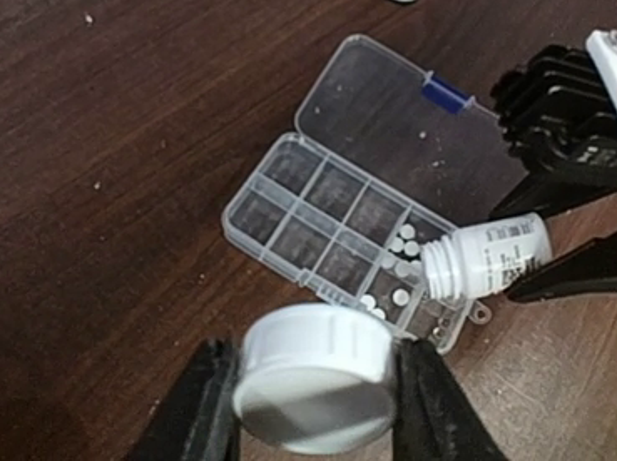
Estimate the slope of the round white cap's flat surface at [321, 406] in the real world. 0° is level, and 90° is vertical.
58°

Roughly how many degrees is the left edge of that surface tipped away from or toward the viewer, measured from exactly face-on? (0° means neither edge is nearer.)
away from the viewer by 3°

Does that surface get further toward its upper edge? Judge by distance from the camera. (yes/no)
no

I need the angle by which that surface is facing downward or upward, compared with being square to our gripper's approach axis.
upward by 5°

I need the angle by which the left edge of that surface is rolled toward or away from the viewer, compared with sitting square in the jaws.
away from the viewer by 2°

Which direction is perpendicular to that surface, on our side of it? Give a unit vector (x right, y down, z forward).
x=-0.05, y=0.58, z=-0.81

